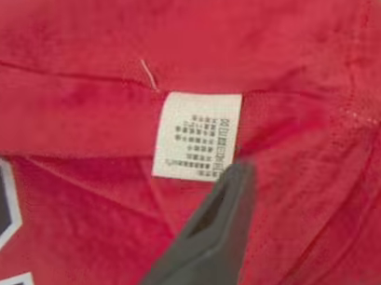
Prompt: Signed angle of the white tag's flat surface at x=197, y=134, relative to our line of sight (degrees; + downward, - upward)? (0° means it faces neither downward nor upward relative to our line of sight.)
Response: -15

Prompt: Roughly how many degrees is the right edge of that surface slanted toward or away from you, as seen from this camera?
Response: 15° toward me.

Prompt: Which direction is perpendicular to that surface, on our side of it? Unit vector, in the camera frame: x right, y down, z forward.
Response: (-0.26, -0.23, -0.94)

